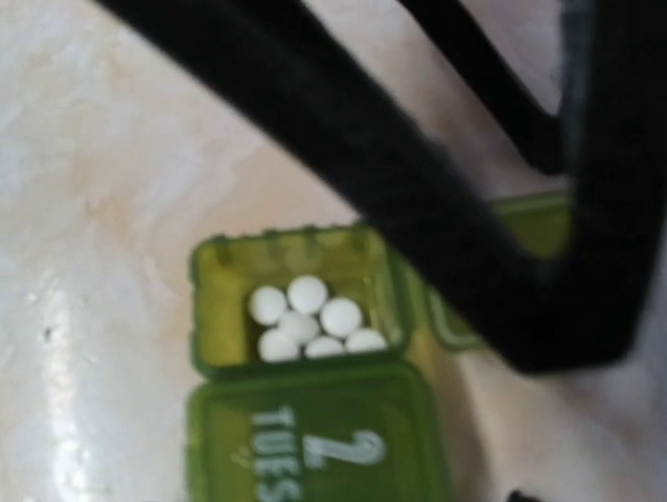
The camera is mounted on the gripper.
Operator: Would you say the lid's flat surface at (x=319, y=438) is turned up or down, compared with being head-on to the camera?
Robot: Up.
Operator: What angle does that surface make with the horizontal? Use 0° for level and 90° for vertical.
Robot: 4°.
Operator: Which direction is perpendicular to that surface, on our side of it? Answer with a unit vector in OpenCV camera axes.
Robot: (0.02, -0.51, -0.86)
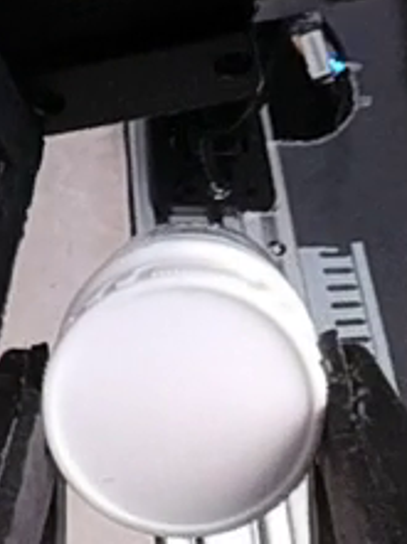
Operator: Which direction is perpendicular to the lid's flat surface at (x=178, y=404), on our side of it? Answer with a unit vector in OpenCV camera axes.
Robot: (0.03, 0.15, -0.99)
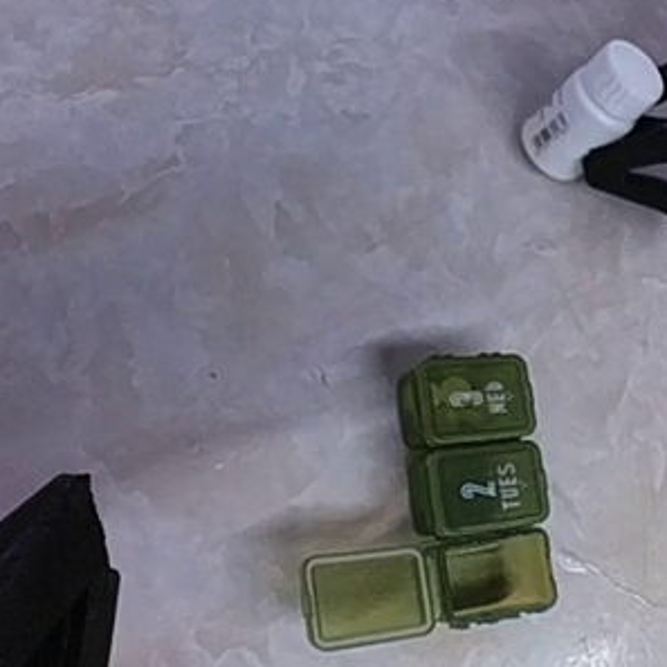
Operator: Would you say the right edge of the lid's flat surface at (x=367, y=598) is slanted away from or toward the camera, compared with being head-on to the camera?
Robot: Away from the camera.
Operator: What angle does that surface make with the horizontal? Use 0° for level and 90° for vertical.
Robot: 2°.
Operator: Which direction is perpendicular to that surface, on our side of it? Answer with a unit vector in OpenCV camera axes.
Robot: (0.35, -0.28, -0.89)
